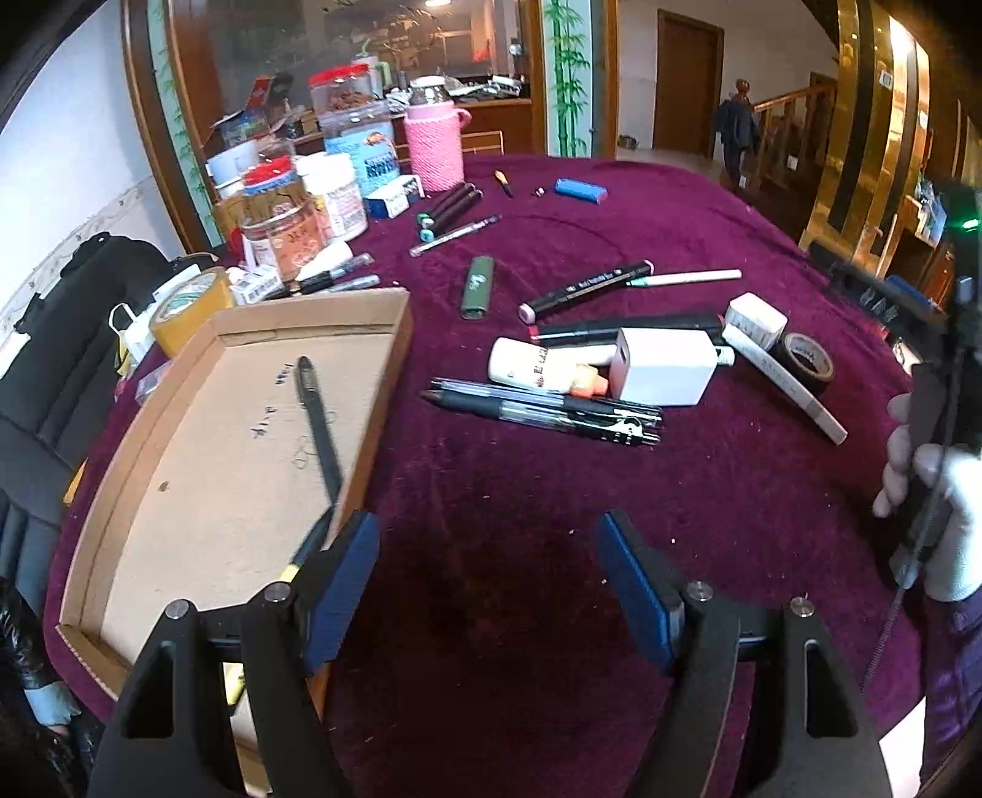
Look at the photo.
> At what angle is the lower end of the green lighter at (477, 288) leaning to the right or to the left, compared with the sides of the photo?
11 degrees left
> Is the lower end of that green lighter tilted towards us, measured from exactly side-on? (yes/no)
yes
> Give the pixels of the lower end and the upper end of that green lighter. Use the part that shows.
(471, 320) and (484, 255)
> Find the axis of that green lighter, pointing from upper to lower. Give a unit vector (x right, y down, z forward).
x=-0.08, y=0.79, z=-0.61
